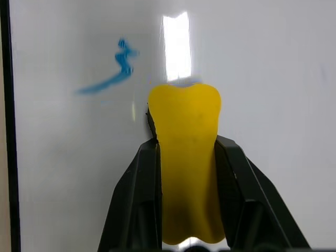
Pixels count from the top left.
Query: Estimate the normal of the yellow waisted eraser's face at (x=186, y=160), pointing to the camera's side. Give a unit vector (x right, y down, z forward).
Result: [0.02, -0.17, -0.99]
